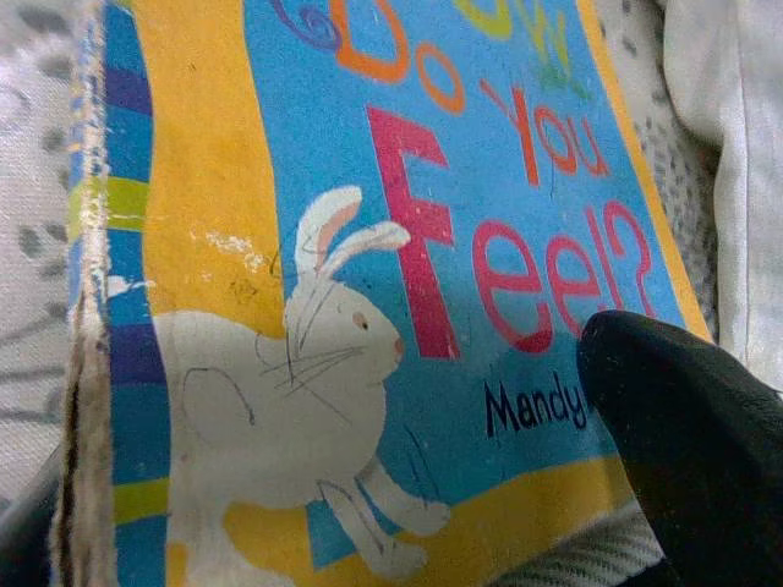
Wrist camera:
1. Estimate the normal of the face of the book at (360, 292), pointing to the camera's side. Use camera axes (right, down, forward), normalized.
(0.57, -0.29, -0.77)
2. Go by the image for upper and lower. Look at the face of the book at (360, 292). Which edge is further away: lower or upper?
the upper edge
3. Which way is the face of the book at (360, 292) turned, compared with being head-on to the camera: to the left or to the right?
to the right
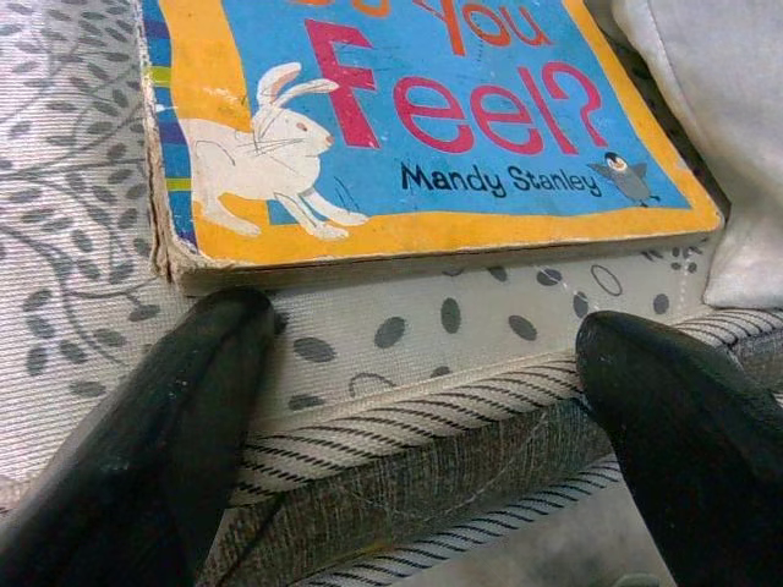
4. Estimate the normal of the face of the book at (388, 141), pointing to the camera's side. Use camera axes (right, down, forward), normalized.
(0.35, -0.44, -0.82)
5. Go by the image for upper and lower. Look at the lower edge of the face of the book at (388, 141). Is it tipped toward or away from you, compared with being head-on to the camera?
toward me
